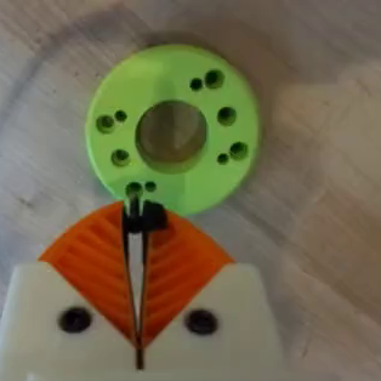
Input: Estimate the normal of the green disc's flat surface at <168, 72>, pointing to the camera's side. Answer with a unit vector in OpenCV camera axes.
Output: x=0.08, y=0.28, z=-0.96
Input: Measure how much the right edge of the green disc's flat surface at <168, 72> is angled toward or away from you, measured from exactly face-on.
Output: 2 deg away from me
